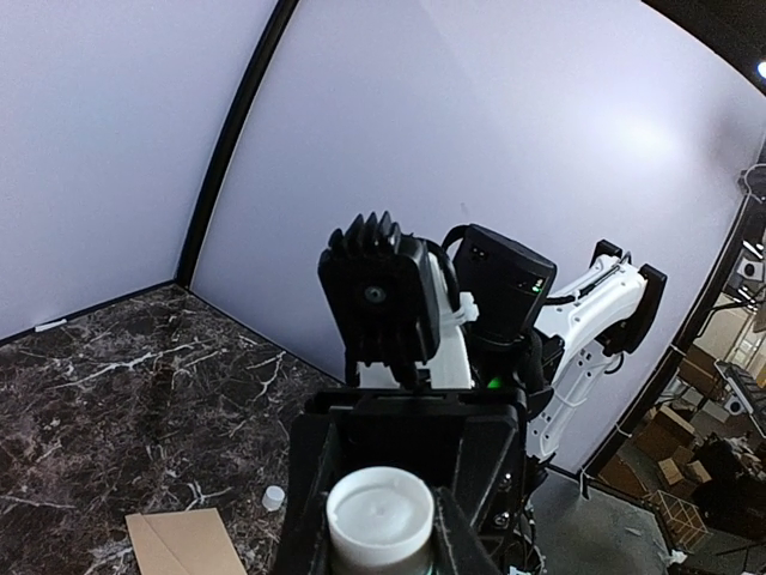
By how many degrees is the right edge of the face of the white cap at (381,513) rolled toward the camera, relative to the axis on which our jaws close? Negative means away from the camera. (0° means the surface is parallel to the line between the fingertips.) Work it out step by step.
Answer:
Normal (right, down, forward): [-0.02, -0.84, -0.54]
Line between the fingertips: [1.00, -0.02, 0.01]
Result: 0
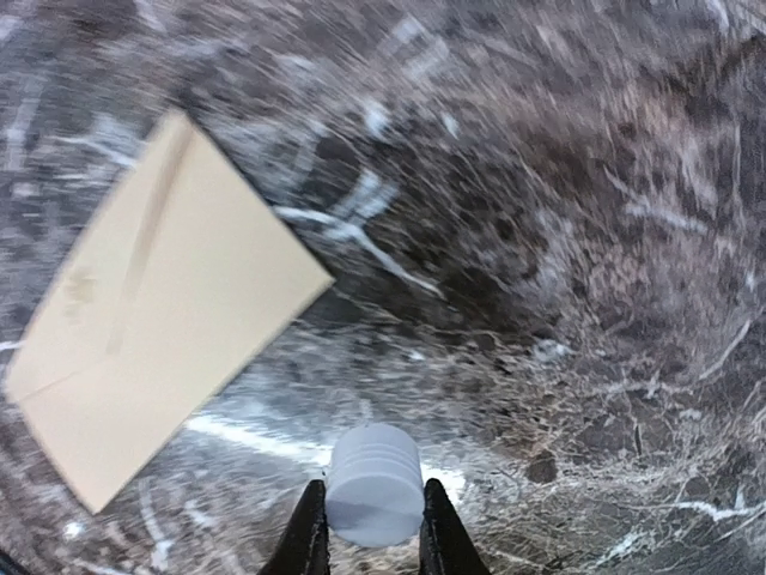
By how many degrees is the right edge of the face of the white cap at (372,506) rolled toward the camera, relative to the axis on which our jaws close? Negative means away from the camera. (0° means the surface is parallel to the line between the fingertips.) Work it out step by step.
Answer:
Normal (right, down, forward): [-0.01, 0.09, -1.00]
Line between the fingertips: [1.00, -0.01, 0.02]
Result: 2
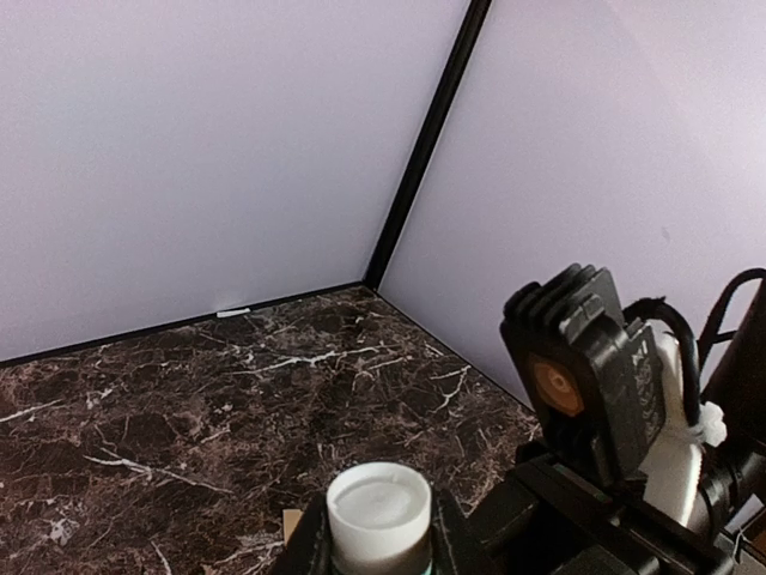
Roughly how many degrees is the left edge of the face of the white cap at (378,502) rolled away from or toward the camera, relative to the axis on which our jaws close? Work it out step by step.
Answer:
Normal (right, down, forward): [0.02, -0.92, -0.38]
Line between the fingertips: [1.00, -0.02, 0.01]
Result: toward by 2°
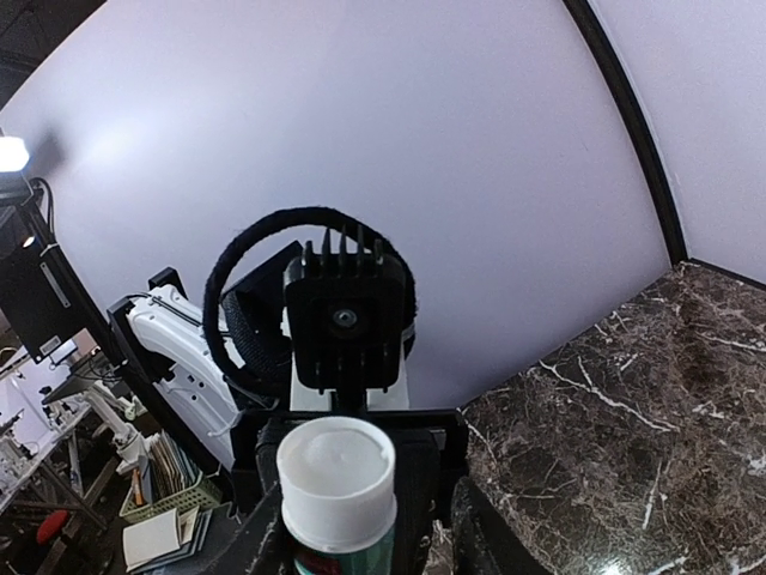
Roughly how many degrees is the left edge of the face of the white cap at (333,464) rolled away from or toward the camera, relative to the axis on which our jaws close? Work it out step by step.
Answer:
Normal (right, down, forward): [0.05, -0.71, -0.70]
Line between the fingertips: [1.00, -0.01, 0.02]
Result: toward by 2°
